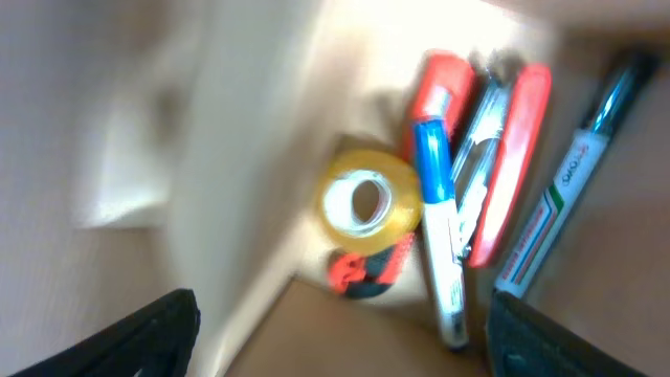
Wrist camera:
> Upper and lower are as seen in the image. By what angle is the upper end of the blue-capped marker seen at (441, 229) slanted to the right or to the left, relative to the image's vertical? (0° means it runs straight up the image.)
6 degrees left.
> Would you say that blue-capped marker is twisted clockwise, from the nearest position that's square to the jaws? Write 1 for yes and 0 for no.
0
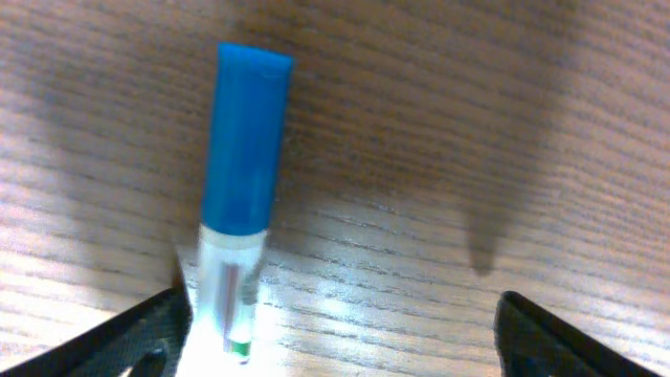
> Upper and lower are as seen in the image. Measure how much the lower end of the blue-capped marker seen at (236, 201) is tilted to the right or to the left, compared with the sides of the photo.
6 degrees left.
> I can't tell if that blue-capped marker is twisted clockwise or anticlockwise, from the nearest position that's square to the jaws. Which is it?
Clockwise.
